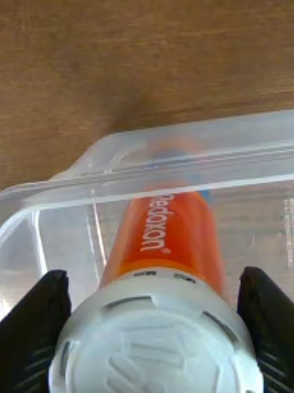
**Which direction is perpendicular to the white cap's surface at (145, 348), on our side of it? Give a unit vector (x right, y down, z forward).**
(-0.08, 0.10, -0.99)

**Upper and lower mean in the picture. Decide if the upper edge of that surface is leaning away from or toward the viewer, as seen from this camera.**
toward the viewer

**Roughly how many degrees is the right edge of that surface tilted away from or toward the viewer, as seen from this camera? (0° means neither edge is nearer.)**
5 degrees toward the viewer

